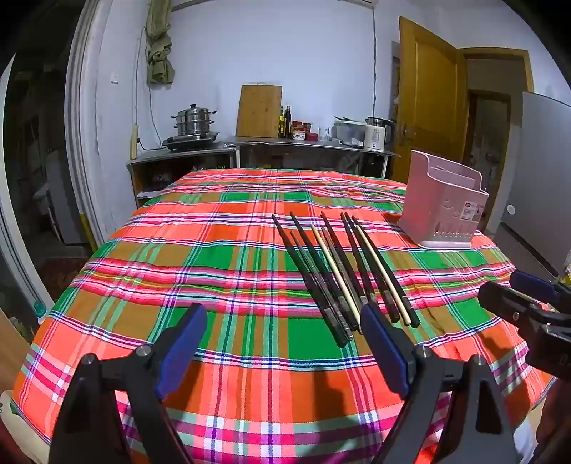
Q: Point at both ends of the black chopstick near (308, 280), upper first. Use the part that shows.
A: (271, 215) and (344, 345)
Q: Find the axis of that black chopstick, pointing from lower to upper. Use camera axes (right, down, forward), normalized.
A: (-0.29, -0.49, 0.82)
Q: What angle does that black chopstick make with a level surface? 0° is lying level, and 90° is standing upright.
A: 0°
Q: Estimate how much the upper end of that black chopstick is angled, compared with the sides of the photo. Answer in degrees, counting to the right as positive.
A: -29
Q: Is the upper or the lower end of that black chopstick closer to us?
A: lower
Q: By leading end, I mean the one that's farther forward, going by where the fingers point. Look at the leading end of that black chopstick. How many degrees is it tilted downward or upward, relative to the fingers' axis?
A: up by 18°
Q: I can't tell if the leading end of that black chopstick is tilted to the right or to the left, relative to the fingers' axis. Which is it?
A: left
